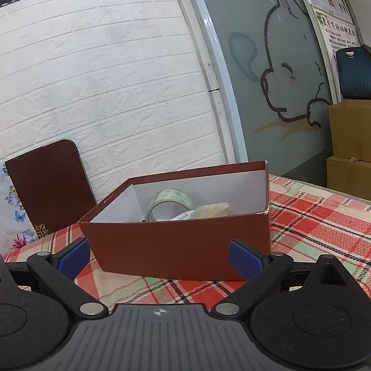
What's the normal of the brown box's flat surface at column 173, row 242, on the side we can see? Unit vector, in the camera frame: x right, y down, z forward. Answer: (-0.28, 0.45, -0.85)
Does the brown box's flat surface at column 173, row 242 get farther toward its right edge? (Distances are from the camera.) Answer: no
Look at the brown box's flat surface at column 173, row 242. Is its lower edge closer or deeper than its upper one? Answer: deeper
